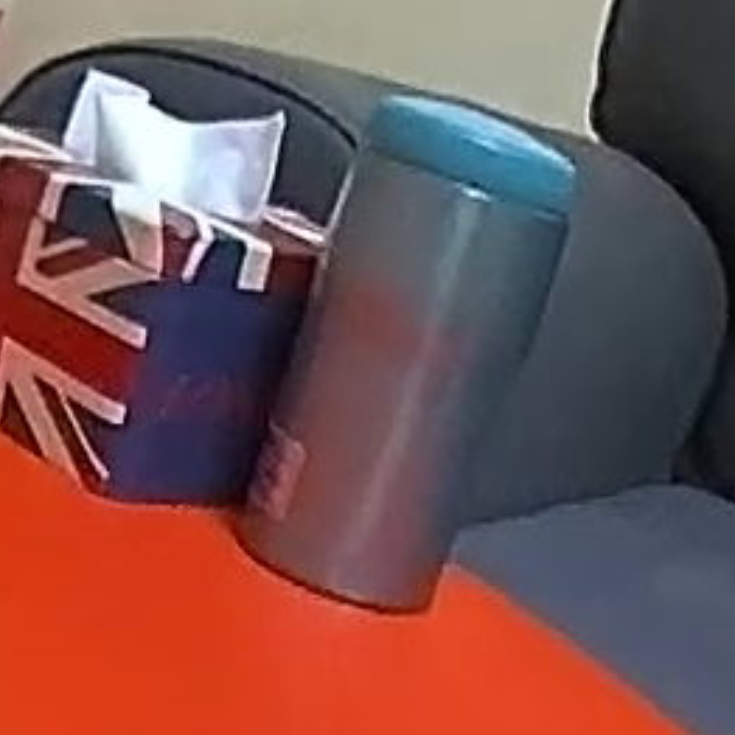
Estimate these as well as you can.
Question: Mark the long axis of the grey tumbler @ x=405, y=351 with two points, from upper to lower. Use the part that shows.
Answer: x=492, y=115 and x=315, y=588

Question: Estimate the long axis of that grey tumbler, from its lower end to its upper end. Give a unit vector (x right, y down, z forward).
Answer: x=0.35, y=-0.92, z=-0.20

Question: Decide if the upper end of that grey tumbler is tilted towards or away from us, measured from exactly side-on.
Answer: Towards us.

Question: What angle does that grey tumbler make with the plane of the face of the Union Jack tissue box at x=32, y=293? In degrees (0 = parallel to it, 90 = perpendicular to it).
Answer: 1°.

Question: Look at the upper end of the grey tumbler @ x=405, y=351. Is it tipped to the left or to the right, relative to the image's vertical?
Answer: To the right.

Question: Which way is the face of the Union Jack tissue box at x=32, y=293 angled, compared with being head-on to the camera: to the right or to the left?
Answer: To the left.

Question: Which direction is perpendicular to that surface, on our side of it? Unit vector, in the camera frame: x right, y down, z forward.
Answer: x=-0.70, y=-0.08, z=-0.71

